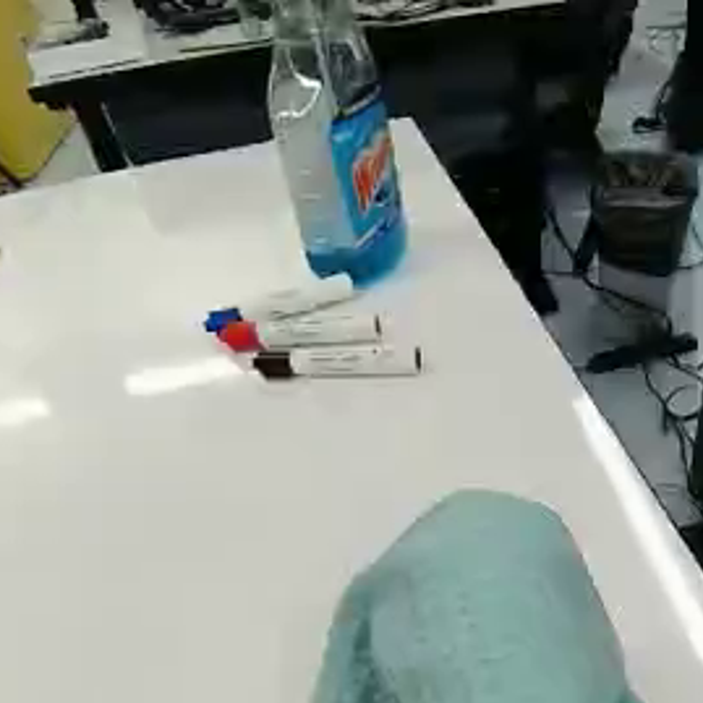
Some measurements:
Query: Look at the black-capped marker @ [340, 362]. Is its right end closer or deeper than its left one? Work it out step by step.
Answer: Ends: right [422, 359]; left [254, 365]
Axis, left to right (right, down, forward): (0.95, -0.08, -0.30)
Result: closer
